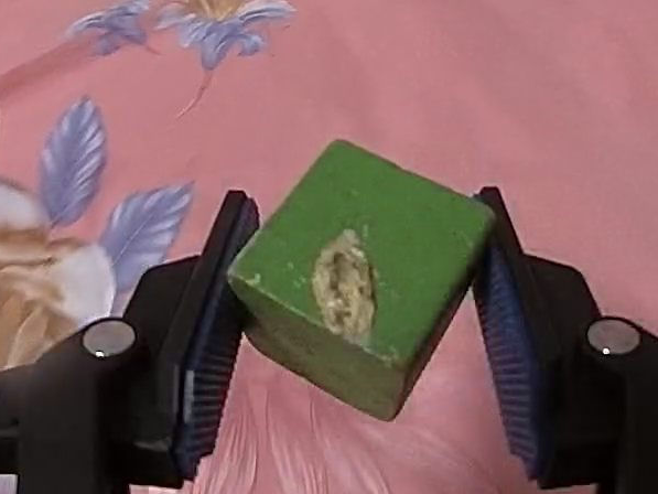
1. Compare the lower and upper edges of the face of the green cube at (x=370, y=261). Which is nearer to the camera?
The lower edge.
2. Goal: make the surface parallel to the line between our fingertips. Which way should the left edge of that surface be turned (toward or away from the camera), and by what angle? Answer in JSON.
{"turn": "away", "degrees": 2}
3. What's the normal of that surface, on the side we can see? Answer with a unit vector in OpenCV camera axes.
[0.01, -0.49, -0.87]
